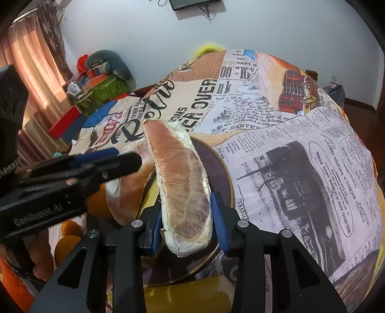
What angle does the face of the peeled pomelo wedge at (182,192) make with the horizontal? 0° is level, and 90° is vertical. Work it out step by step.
Normal (right, down, forward): (0.29, -0.60, -0.74)
Up: (-0.23, -0.62, -0.75)
Result: 31°
